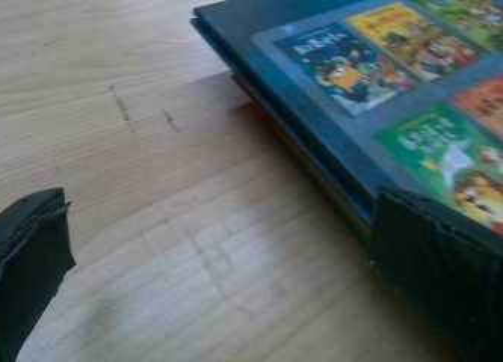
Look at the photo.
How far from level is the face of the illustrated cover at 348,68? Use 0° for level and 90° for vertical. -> 5 degrees
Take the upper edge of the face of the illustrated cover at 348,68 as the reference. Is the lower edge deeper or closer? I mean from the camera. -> Closer
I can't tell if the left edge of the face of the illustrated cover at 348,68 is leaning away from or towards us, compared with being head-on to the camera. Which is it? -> Towards
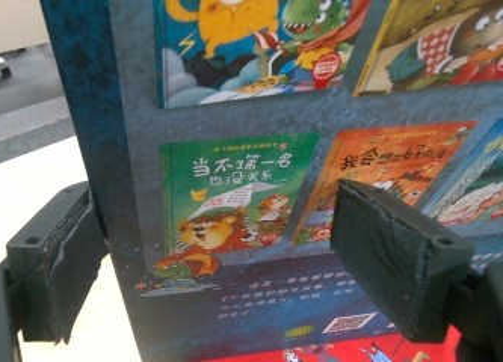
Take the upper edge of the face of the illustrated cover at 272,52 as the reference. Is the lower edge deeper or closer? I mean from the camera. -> Deeper
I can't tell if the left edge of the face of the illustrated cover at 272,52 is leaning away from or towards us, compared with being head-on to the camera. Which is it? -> Towards
